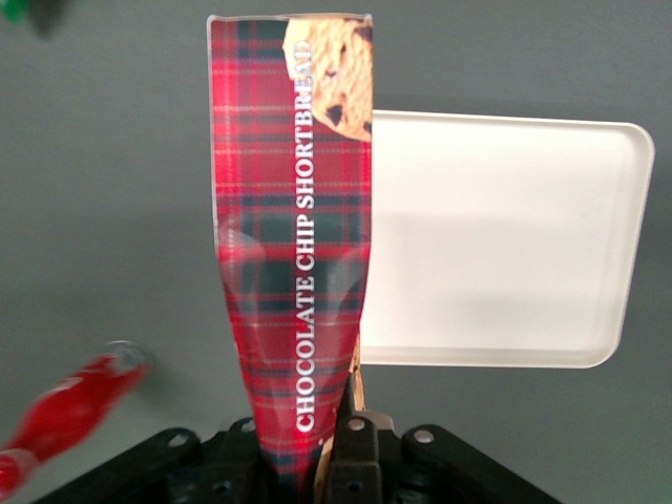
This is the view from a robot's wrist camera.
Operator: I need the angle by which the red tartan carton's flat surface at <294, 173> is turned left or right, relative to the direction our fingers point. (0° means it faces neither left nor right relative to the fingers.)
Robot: Right by 1°
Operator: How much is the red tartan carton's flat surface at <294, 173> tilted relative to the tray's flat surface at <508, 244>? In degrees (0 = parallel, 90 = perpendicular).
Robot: 10°
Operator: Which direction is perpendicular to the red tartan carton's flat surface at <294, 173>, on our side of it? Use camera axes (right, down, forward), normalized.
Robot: (0.01, 0.02, -1.00)
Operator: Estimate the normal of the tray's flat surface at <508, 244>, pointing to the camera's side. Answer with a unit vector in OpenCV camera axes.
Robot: (0.01, 0.18, -0.98)
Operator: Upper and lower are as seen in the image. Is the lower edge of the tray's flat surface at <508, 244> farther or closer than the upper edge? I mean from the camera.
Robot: Farther
